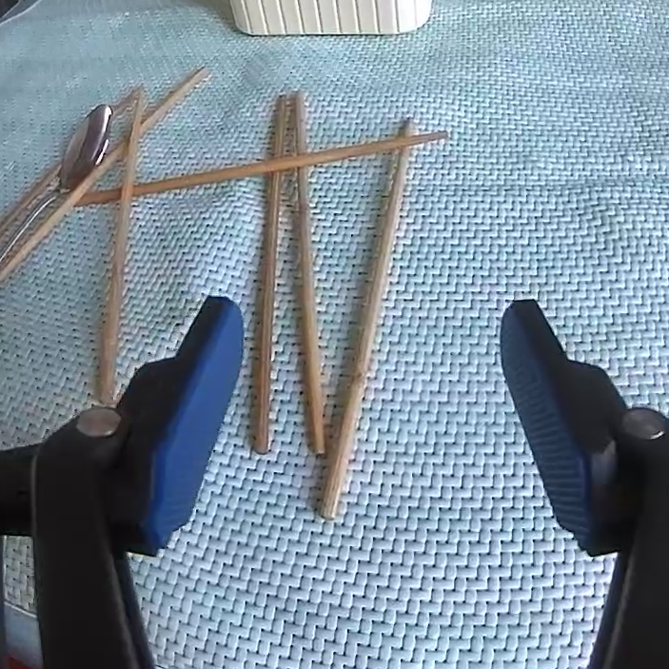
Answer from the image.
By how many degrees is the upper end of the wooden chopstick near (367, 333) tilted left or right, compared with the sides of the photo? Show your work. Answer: Ends: upper (405, 146); lower (327, 518)
Result: 12 degrees right
